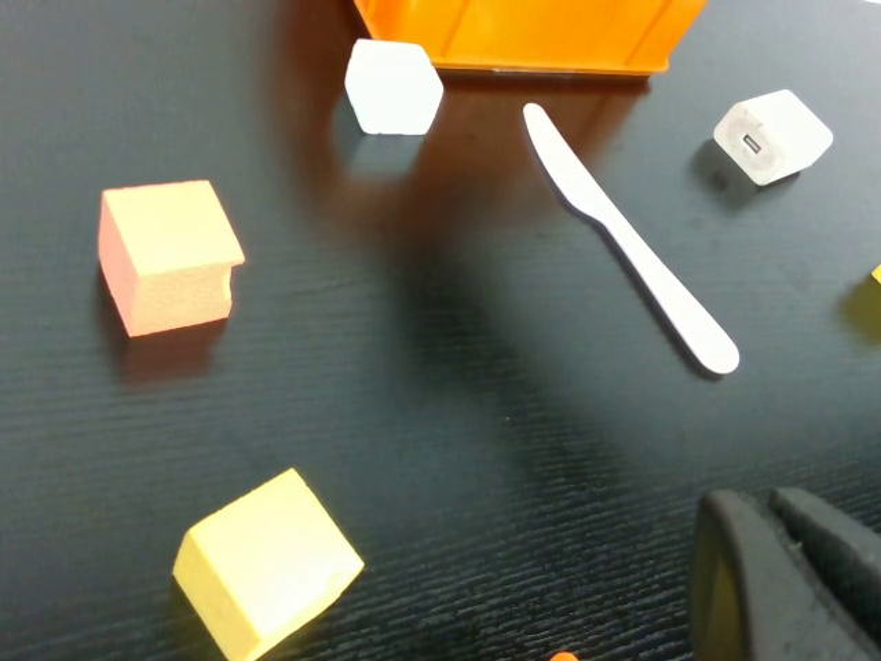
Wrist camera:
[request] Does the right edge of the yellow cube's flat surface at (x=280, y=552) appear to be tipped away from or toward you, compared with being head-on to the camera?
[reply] away
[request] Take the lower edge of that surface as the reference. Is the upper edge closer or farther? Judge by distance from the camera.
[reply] farther
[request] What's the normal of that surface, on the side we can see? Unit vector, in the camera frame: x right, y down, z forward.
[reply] [0.36, -0.56, -0.75]
